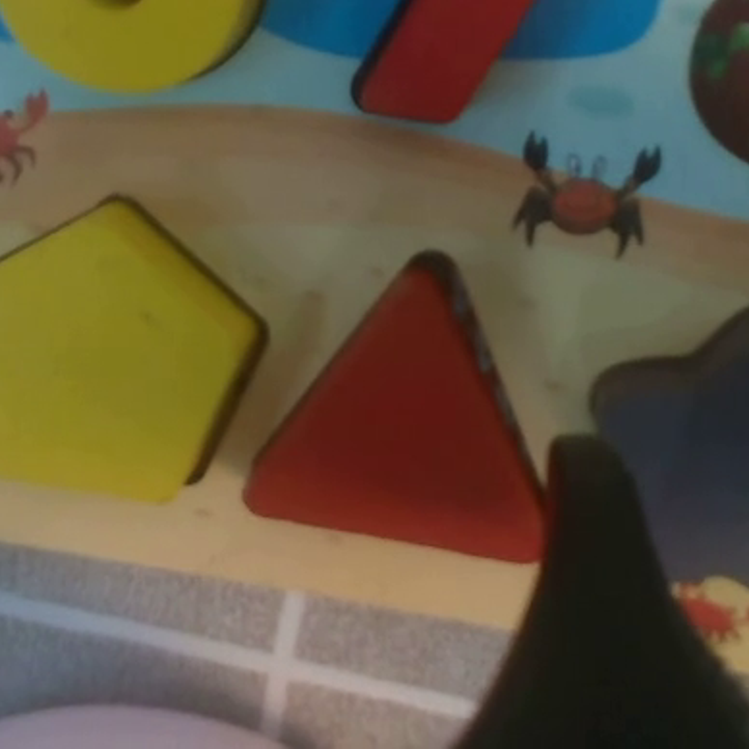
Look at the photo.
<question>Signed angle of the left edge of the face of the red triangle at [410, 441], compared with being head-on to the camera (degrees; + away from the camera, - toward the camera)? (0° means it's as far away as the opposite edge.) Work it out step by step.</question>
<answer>Normal (right, down, forward): [-0.11, 0.27, -0.96]
Result: 5</answer>
